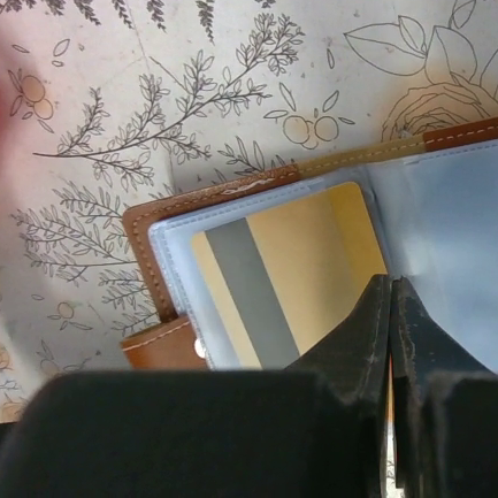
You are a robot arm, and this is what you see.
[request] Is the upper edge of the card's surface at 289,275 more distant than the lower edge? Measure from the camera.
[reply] no
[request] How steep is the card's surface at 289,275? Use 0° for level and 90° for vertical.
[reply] 22 degrees
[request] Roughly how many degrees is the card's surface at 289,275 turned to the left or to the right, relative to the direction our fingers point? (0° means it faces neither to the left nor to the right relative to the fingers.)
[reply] right by 10 degrees
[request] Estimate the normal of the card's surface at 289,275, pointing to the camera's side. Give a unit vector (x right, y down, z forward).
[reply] (-0.13, 0.31, -0.94)
